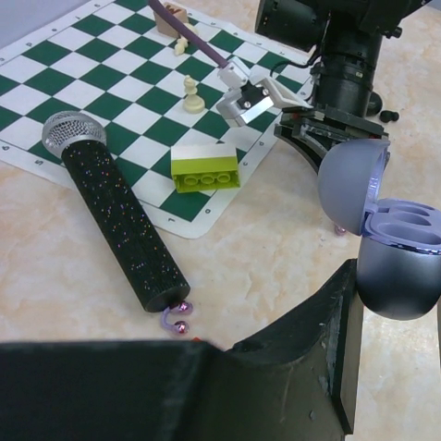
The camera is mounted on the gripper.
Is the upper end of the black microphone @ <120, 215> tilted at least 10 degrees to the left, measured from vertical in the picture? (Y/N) Y
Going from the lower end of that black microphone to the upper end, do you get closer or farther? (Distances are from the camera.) Farther.
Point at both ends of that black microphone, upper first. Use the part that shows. <63, 111> and <170, 307>
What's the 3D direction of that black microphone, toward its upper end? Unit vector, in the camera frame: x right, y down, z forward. [-0.44, -0.75, 0.50]
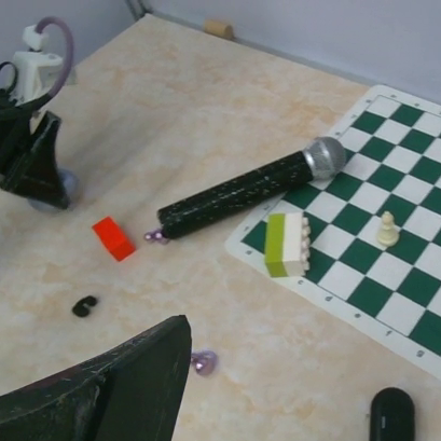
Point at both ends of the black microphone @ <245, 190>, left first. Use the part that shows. <143, 234> and <344, 149>
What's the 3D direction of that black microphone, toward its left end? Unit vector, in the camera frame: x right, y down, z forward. [-0.91, 0.40, 0.09]
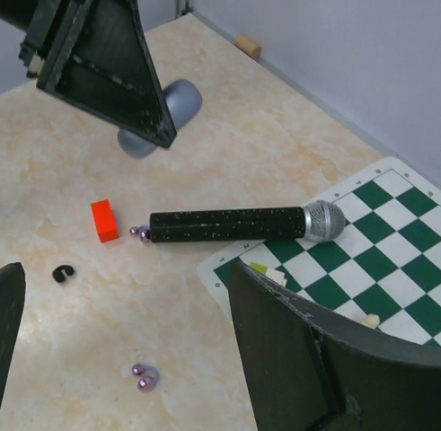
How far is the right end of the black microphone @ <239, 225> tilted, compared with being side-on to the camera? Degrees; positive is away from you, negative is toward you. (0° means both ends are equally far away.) 7
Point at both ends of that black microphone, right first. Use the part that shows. <345, 220> and <144, 230>
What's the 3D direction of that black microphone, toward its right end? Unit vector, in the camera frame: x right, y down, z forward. [1.00, -0.05, 0.07]
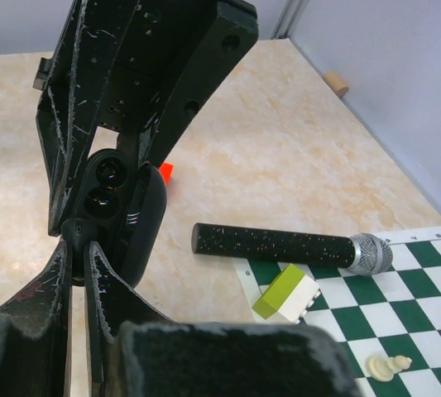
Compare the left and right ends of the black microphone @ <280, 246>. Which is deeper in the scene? Right.
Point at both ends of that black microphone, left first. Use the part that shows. <192, 237> and <392, 258>
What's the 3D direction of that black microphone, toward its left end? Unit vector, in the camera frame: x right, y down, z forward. [-0.96, -0.10, -0.26]
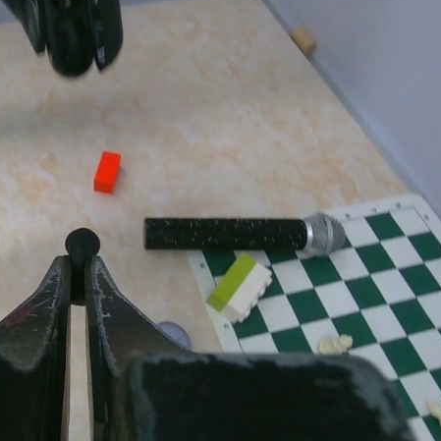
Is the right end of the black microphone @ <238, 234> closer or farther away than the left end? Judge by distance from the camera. Farther away.
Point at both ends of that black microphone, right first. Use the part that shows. <345, 235> and <144, 234>
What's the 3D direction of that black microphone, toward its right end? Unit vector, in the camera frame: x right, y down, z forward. [0.97, 0.00, 0.26]
